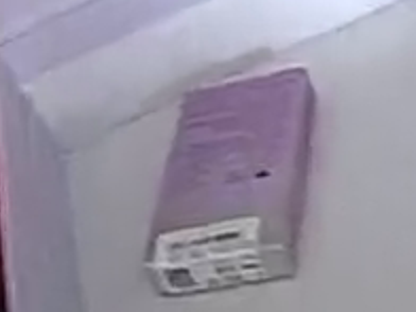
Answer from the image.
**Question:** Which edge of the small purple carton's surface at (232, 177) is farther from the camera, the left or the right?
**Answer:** left

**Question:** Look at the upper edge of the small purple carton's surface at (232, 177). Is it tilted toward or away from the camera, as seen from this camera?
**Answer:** away

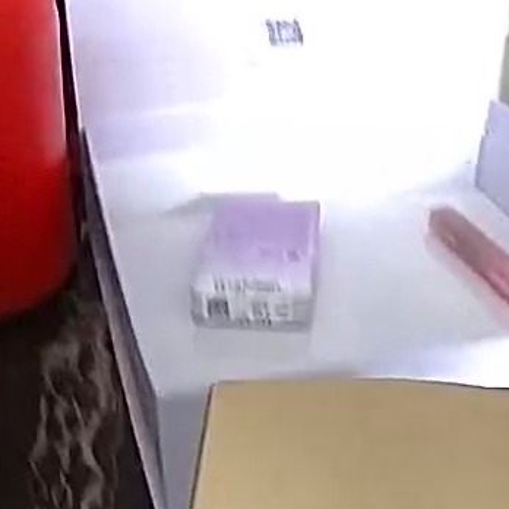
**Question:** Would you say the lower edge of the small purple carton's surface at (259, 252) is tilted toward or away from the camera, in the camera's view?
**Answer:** toward

